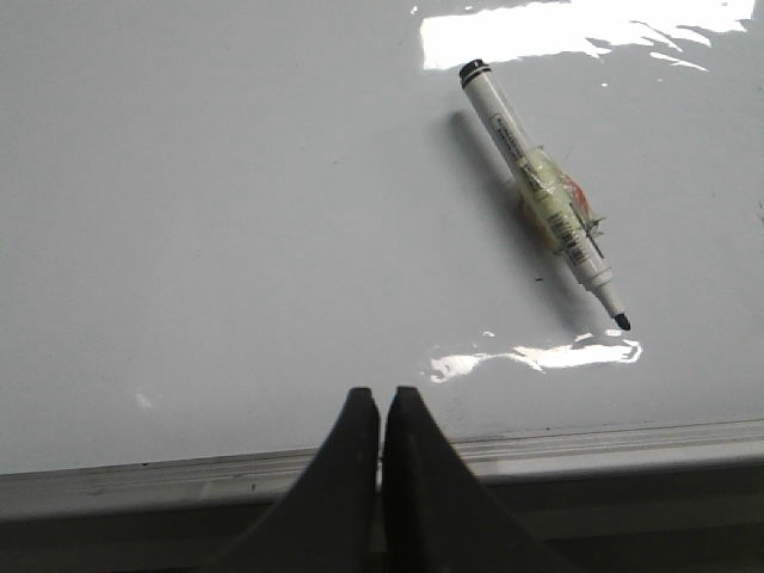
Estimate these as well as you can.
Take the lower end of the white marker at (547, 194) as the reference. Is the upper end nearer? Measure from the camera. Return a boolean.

False

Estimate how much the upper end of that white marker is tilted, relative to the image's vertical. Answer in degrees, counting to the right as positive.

-32

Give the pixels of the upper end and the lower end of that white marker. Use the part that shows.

(467, 64) and (630, 328)

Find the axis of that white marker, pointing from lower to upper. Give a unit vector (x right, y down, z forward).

x=-0.47, y=-0.87, z=0.14

